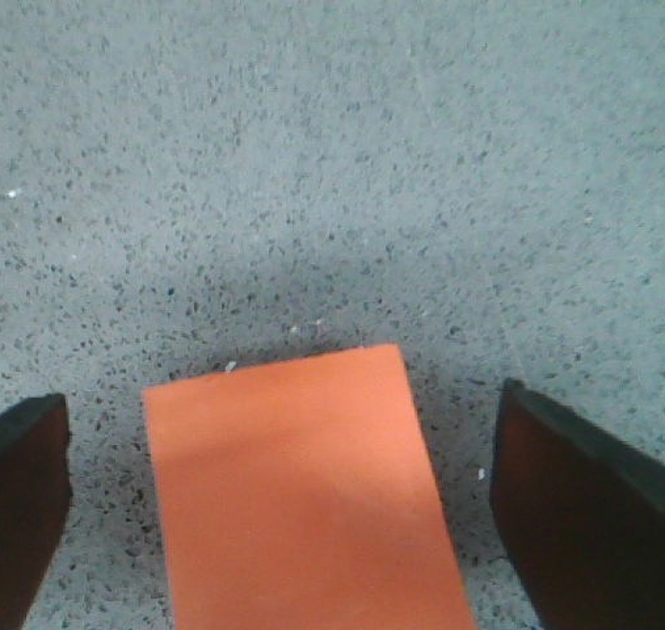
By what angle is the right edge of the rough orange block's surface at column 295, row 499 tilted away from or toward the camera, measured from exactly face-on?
5° away
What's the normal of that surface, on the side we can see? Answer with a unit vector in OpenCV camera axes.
x=0.14, y=-0.34, z=-0.93
